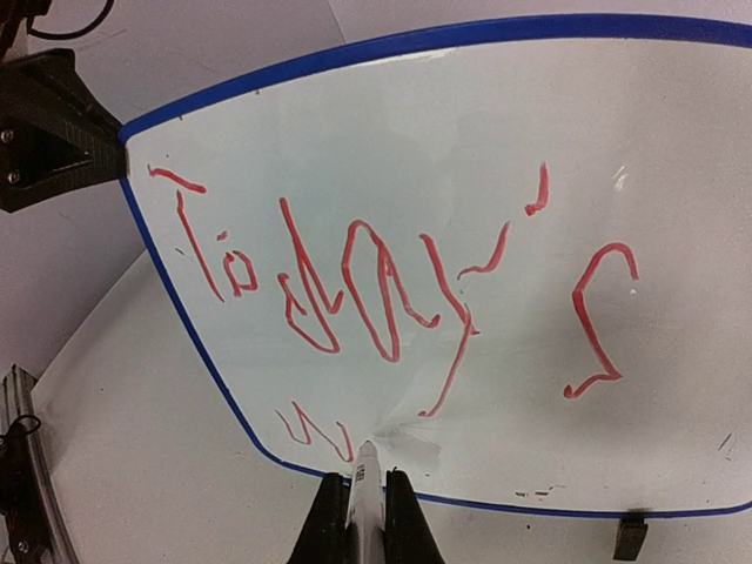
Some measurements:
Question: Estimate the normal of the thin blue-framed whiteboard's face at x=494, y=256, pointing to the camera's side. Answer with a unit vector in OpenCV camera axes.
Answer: [-0.33, 0.53, -0.78]

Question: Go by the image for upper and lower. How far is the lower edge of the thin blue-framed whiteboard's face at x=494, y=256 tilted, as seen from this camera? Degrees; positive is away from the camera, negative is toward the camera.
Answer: 29

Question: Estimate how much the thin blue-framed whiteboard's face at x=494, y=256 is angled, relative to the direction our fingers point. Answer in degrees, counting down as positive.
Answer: 8

